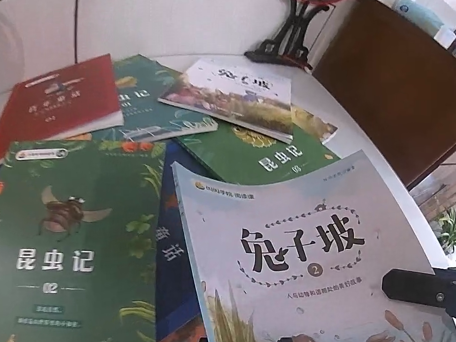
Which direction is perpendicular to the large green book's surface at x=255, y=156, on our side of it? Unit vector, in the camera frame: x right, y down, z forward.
[0.21, -0.69, -0.69]
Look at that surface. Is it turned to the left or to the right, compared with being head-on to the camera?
to the right
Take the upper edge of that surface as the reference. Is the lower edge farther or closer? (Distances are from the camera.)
closer
